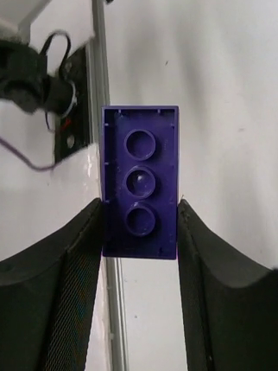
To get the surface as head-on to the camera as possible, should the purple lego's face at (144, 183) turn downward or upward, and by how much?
turn it 5 degrees up
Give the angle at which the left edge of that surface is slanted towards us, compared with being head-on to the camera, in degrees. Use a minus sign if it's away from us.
-4
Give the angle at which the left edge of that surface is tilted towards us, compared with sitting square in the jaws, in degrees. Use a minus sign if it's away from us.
-2
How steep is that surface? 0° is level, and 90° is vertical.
43 degrees
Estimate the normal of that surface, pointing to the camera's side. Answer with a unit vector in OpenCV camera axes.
x=-0.08, y=0.09, z=-0.99
